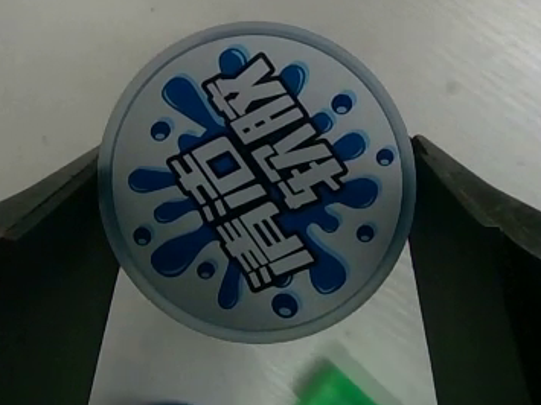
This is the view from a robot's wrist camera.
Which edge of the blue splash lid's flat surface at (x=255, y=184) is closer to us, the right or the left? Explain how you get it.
Normal (right, down, forward): [-0.12, 0.19, -0.97]
Result: Right
